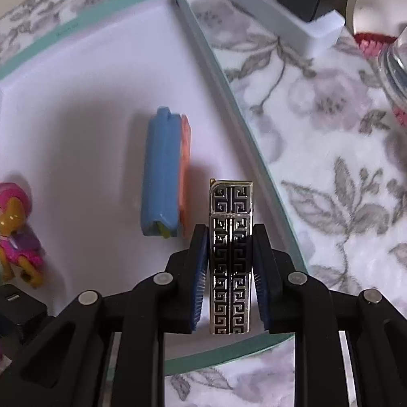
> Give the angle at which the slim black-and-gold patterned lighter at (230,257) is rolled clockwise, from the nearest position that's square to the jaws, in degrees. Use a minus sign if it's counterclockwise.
0
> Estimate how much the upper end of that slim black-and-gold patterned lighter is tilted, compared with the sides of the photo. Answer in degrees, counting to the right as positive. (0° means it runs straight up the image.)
0
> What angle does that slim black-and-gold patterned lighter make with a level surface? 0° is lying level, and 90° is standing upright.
10°.
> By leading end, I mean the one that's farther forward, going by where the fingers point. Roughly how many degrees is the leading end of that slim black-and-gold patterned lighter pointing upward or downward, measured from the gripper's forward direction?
70° up.
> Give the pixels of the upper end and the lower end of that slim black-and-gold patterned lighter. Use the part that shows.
(230,179) and (229,334)
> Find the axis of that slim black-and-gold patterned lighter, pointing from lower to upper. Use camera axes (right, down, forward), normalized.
(0.01, -1.00, -0.06)
